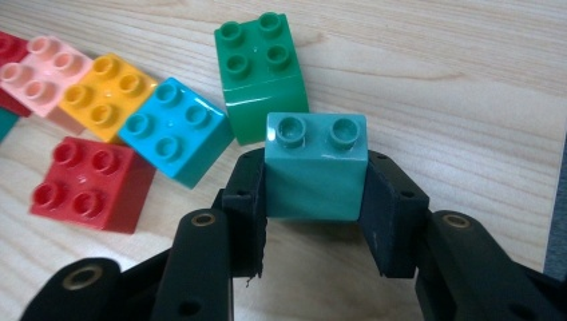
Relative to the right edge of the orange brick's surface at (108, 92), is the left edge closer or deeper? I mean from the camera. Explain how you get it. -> Normal (right, down, forward): x=-0.09, y=-0.30, z=-0.95
Result: deeper
